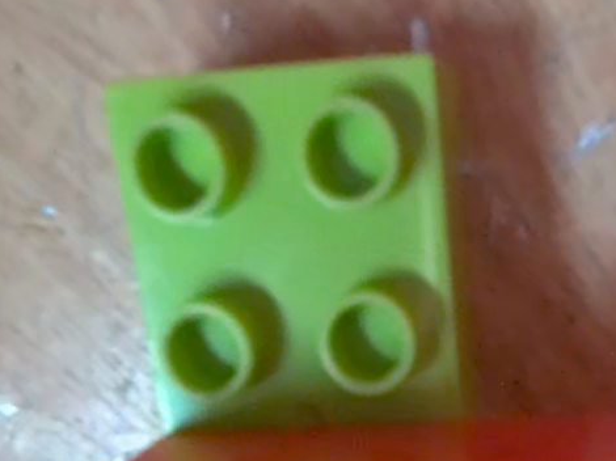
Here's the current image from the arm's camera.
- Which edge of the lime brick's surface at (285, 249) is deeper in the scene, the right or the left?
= Left
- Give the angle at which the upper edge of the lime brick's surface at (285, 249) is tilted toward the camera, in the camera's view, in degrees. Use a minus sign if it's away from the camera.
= 4
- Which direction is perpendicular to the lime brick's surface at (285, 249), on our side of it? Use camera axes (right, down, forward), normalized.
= [-0.25, 0.04, -0.97]
